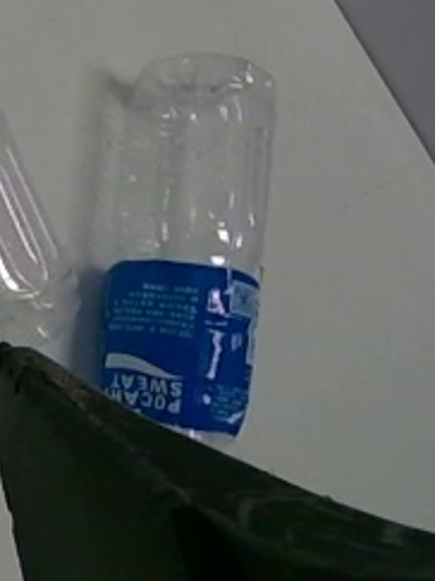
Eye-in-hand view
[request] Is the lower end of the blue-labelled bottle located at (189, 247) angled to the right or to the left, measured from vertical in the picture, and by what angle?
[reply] to the left by 7°
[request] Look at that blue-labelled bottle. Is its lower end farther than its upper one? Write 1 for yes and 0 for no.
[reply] 0
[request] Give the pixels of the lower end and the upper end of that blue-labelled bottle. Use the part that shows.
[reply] (166, 434) and (211, 56)
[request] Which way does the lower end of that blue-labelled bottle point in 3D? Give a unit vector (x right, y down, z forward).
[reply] x=-0.11, y=0.97, z=-0.22
